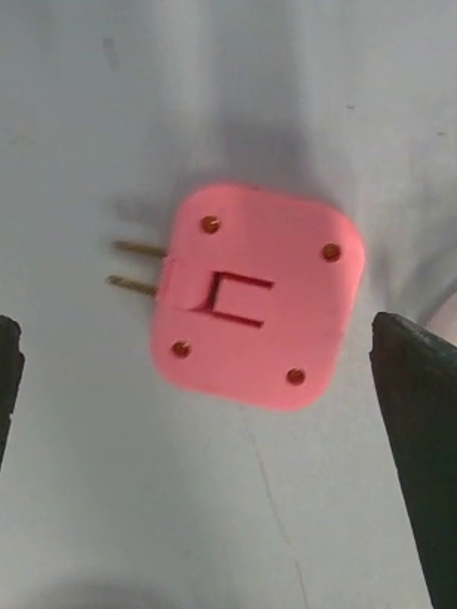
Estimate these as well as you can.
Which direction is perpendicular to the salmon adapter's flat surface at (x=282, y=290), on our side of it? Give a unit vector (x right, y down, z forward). [-0.03, 0.31, -0.95]
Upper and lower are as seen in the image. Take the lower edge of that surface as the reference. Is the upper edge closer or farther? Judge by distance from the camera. Closer.
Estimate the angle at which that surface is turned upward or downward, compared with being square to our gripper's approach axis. 37 deg upward.
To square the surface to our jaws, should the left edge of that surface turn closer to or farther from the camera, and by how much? Turn it 5 deg closer to the camera.
